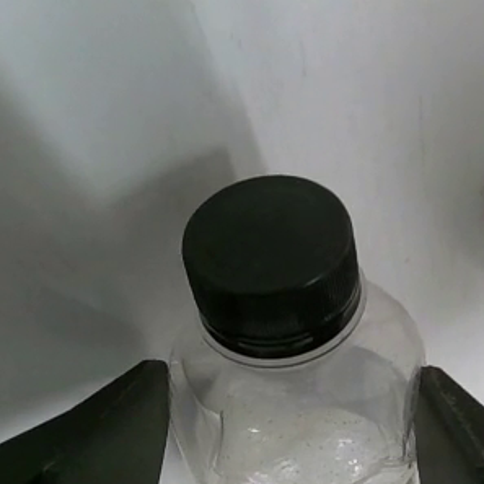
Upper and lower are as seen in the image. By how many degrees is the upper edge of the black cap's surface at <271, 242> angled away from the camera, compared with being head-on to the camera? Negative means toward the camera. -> 42
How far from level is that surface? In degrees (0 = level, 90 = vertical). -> 89 deg.
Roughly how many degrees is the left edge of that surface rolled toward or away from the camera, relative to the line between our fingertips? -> Away by 1 deg.
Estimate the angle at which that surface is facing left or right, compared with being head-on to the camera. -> Left by 6 deg.
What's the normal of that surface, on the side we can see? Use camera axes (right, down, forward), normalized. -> [-0.11, -0.66, -0.74]
